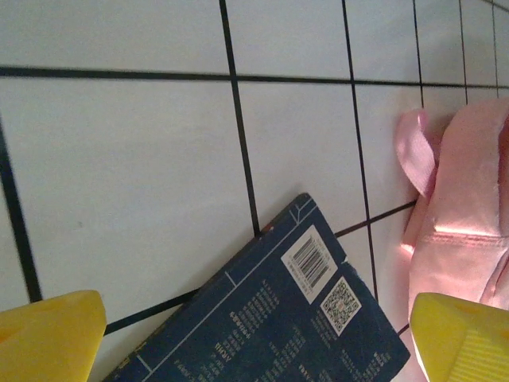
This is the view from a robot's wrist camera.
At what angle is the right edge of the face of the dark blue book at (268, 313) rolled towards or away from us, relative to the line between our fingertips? away by 33 degrees
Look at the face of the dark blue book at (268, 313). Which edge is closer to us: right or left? left
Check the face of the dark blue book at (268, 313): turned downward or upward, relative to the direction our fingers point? up
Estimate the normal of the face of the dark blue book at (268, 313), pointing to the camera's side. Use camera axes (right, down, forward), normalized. x=0.54, y=-0.08, z=-0.84
